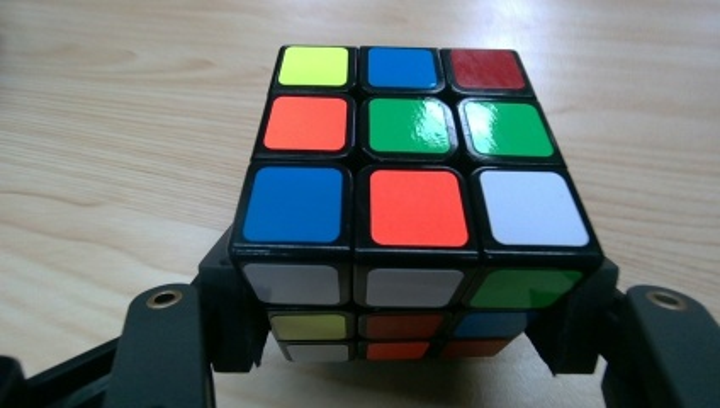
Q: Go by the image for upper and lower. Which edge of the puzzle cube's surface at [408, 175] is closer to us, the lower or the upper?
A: the lower edge
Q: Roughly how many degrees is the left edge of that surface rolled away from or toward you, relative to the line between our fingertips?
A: toward me by 1 deg
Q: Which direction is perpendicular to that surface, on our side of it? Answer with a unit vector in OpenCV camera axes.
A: x=0.03, y=-0.55, z=-0.83
